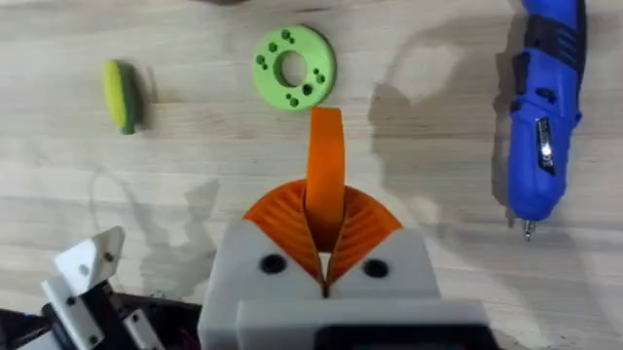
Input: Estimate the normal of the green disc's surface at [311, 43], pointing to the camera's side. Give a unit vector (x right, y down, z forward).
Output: x=-0.28, y=0.26, z=-0.92
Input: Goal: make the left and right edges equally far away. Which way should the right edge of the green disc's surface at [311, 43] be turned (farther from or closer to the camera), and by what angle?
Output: Turn it farther from the camera by 16 degrees.
